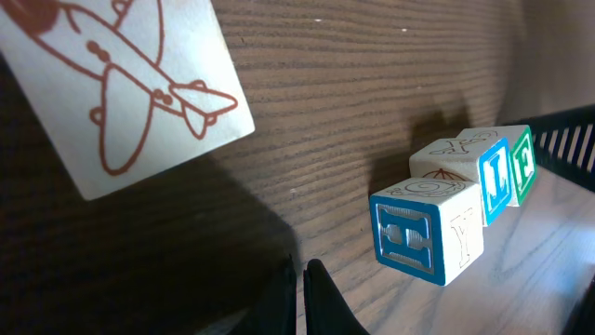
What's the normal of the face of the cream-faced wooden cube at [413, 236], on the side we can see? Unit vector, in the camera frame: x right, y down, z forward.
(-0.80, 0.23, -0.56)
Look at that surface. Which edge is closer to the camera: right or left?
The right edge
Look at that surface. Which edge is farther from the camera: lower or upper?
The lower edge
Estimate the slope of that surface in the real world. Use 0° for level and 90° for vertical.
89 degrees
